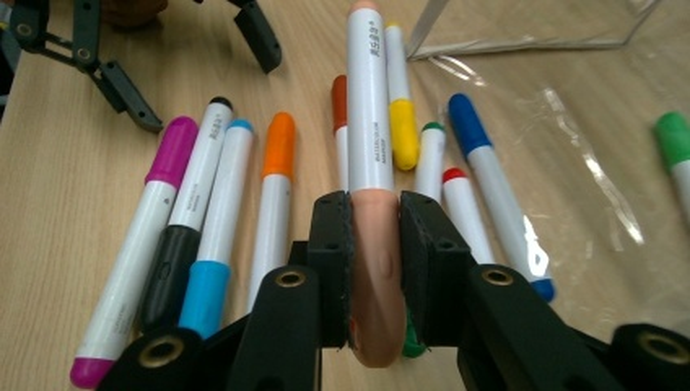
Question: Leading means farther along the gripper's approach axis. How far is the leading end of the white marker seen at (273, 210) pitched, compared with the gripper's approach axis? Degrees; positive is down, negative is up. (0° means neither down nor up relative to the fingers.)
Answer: -42

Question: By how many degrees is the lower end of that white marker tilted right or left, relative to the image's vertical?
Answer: Left by 8 degrees.

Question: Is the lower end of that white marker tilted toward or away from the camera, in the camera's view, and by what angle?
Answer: Toward the camera by 29 degrees.

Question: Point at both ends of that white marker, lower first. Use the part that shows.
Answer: (258, 311) and (287, 113)

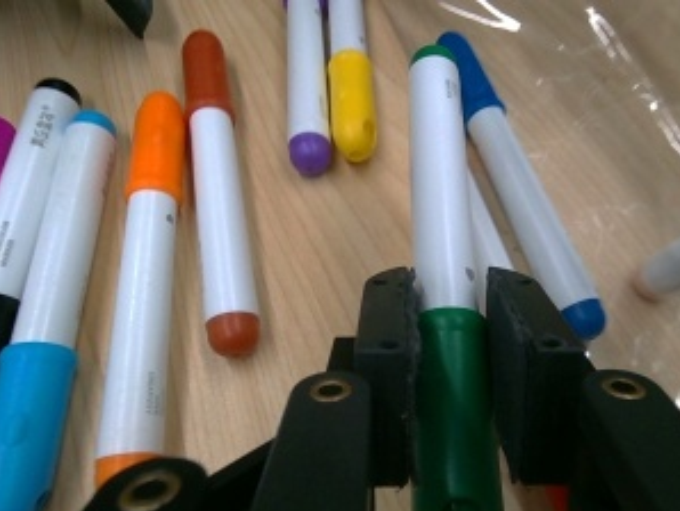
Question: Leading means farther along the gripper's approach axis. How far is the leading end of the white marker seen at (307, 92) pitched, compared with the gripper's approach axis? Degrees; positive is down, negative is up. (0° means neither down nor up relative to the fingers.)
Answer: -45

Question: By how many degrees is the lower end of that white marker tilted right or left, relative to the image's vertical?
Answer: Right by 2 degrees.

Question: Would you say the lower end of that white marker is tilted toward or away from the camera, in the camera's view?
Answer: Toward the camera.

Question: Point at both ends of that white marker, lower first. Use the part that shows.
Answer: (310, 174) and (304, 0)

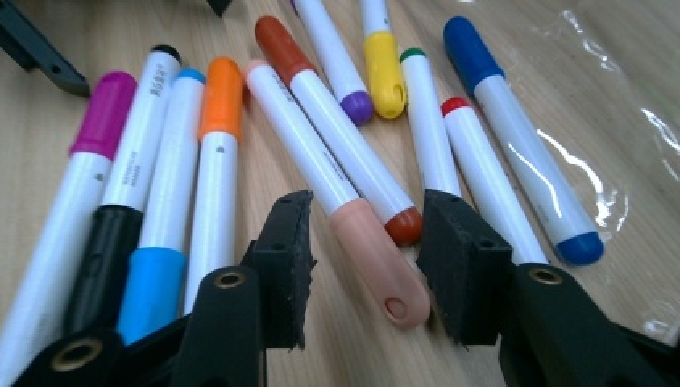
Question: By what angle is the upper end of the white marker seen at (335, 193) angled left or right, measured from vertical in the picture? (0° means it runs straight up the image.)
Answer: Left by 32 degrees.

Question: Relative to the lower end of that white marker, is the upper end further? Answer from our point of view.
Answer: Yep.

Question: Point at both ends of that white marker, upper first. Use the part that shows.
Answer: (252, 62) and (418, 325)

